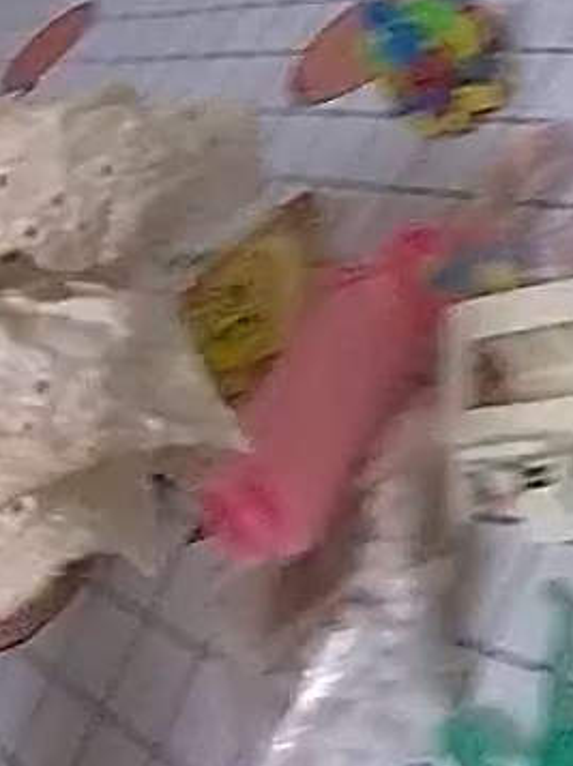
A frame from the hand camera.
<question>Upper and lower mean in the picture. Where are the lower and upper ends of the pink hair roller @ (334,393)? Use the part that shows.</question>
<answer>(239,563) and (437,227)</answer>
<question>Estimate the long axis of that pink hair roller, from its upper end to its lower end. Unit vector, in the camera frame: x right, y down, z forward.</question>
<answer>x=-0.40, y=0.58, z=-0.71</answer>
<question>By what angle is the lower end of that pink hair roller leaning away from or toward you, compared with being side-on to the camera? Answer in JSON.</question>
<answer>{"direction": "toward", "degrees": 48}</answer>
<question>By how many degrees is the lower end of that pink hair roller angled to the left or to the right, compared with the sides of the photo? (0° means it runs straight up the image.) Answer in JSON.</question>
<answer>{"direction": "left", "degrees": 30}</answer>
